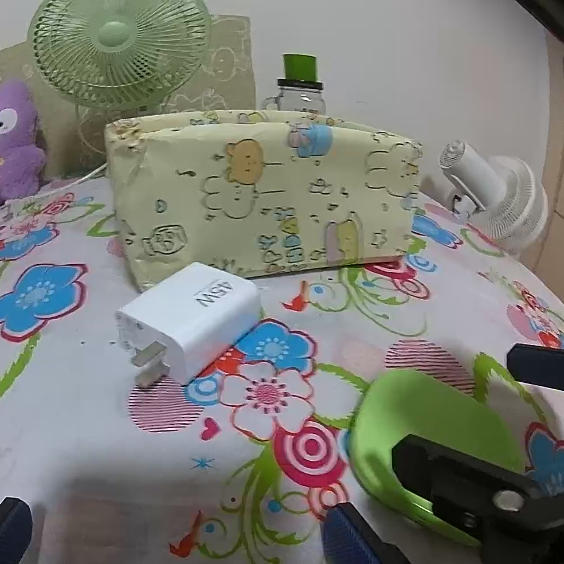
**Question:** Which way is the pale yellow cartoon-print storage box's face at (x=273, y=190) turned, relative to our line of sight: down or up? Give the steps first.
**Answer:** Normal (right, down, forward): [0.45, 0.52, -0.73]
Result: Down.

